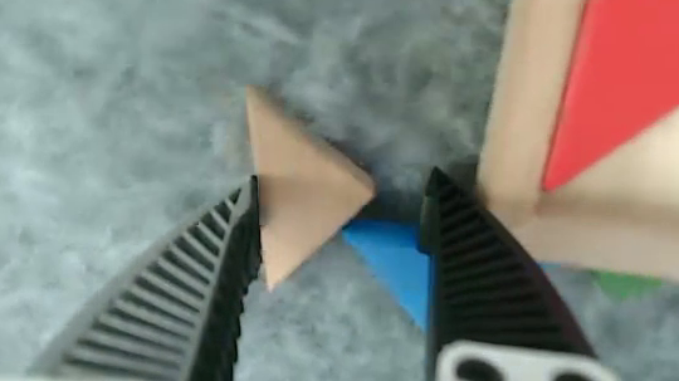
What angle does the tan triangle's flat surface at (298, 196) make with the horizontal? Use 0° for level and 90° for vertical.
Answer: 6 deg
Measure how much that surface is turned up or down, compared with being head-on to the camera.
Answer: down by 22 deg
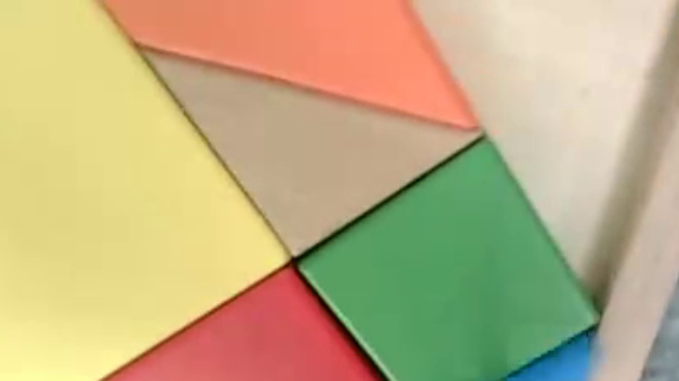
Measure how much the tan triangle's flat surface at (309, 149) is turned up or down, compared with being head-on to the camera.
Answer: down by 8 deg
